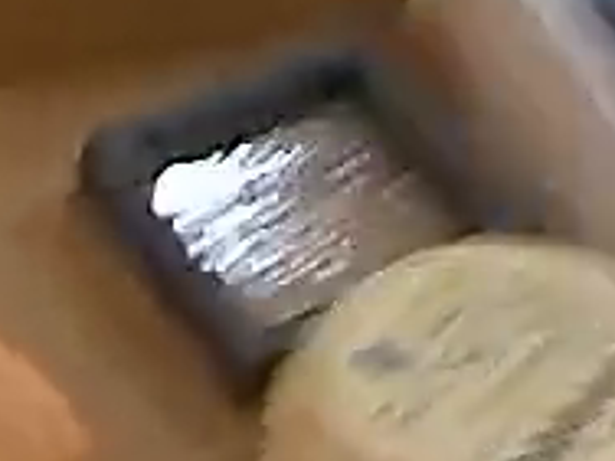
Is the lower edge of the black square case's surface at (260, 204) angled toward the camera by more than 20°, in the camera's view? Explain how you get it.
Normal (right, down, forward): (0.28, -0.62, -0.73)
Result: Yep
